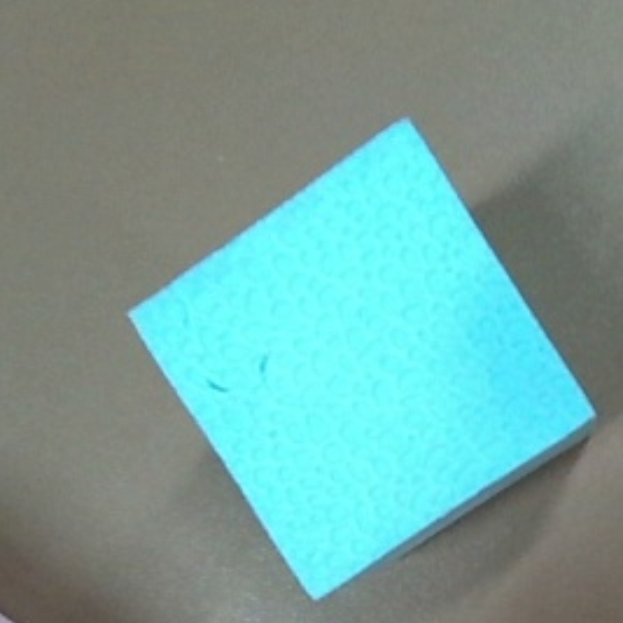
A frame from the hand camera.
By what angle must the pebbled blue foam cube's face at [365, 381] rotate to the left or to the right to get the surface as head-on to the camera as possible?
Turn it right by 15 degrees
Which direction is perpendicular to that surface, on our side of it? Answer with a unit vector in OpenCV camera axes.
[-0.31, -0.16, -0.94]
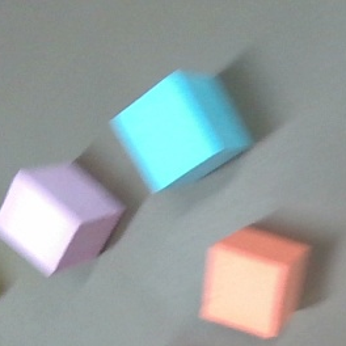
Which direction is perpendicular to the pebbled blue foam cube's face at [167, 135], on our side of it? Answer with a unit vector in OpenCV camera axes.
[-0.50, 0.13, -0.86]
